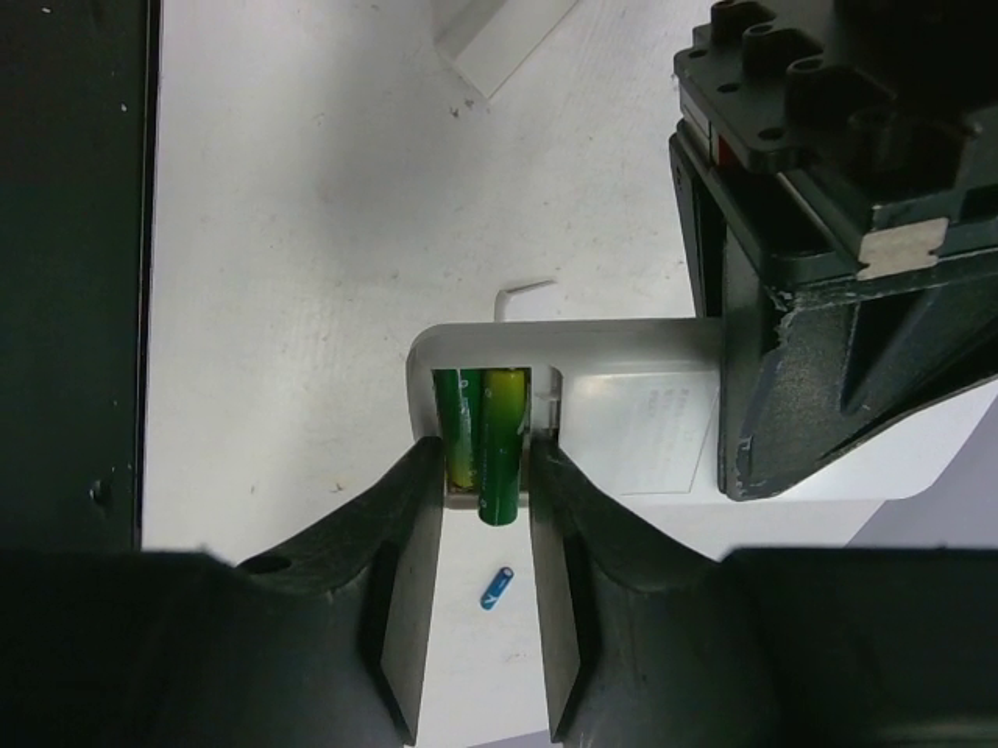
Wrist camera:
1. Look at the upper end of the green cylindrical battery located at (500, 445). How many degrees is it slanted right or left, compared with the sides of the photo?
right by 3 degrees
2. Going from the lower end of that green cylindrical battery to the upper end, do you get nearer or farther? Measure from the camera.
nearer
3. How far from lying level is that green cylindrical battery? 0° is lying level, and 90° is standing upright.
5 degrees
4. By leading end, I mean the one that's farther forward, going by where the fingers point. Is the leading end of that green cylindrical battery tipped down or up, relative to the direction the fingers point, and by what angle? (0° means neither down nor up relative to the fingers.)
up by 73 degrees
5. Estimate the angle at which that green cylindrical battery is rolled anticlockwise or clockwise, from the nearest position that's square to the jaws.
clockwise by 2 degrees
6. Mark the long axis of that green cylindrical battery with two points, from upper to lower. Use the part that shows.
(504, 369) and (496, 523)
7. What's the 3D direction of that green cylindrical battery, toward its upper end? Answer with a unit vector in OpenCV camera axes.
x=0.04, y=-0.84, z=-0.54
